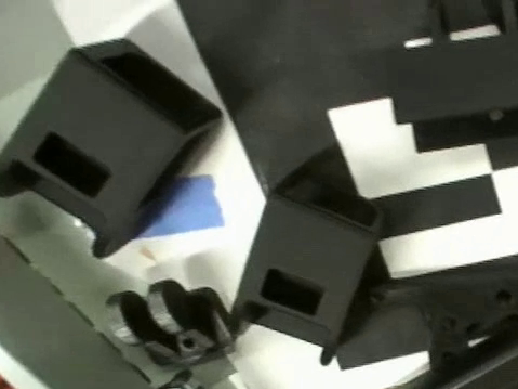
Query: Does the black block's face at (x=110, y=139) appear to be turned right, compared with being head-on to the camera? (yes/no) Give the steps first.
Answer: Normal (right, down, forward): (-0.28, 0.26, -0.92)
Result: no
